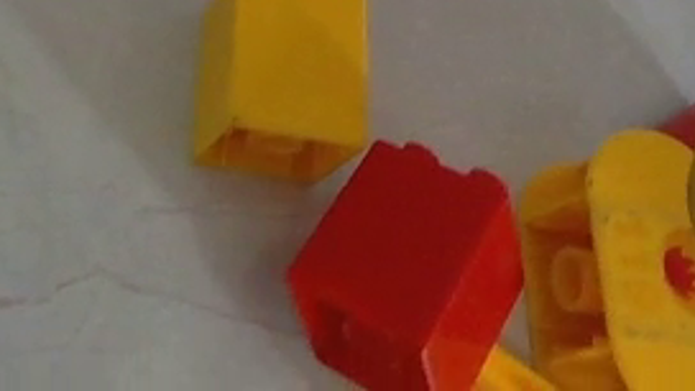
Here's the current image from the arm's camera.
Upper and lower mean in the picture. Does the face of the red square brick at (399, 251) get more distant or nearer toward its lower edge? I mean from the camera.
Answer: nearer
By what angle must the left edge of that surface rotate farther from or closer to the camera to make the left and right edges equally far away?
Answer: turn it 3 degrees closer to the camera
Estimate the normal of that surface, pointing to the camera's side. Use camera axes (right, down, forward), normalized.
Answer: x=-0.08, y=-0.56, z=-0.82
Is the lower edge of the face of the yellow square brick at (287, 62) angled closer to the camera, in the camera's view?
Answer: yes
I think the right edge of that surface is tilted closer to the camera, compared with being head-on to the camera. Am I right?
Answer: no
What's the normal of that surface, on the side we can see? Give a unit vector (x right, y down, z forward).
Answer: x=0.38, y=-0.23, z=-0.89
